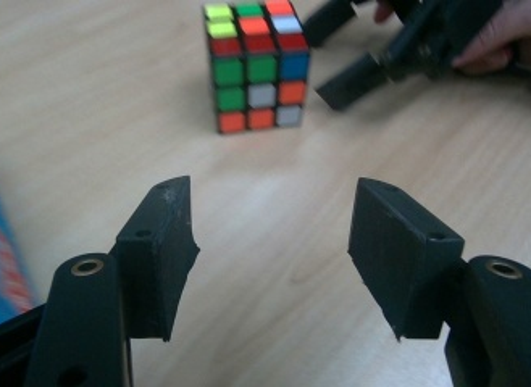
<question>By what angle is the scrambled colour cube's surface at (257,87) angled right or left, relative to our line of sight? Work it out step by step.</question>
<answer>Normal (right, down, forward): [0.19, 0.79, -0.59]
Result: 13° right</answer>
